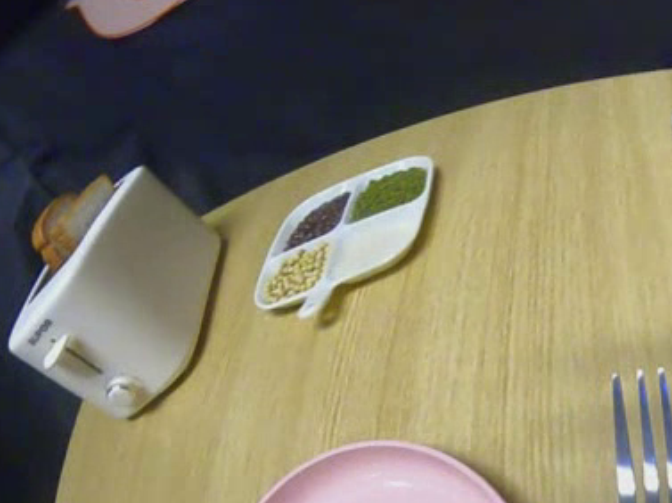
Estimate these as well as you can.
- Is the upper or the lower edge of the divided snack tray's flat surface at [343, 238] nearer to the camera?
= lower
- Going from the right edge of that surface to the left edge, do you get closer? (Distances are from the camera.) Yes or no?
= no
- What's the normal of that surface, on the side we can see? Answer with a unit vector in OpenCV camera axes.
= [-0.54, -0.67, -0.52]
